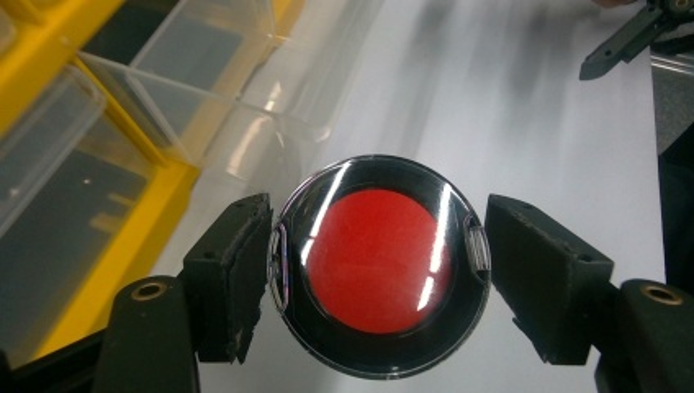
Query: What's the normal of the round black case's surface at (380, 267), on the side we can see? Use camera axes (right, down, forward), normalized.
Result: (0.01, -0.31, -0.95)
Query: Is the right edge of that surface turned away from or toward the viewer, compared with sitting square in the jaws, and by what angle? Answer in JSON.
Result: {"direction": "away", "degrees": 1}
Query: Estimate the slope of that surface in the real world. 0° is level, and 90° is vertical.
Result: 8 deg
